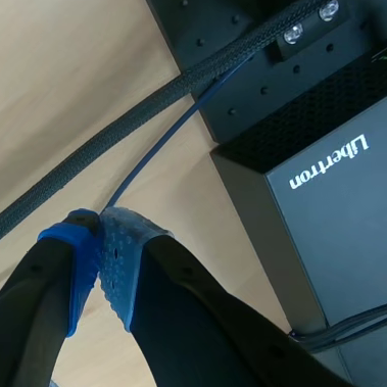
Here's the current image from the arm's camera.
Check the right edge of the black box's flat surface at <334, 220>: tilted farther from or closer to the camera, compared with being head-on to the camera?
farther
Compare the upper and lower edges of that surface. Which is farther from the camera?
lower
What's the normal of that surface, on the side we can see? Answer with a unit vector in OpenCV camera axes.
[0.41, 0.28, -0.87]
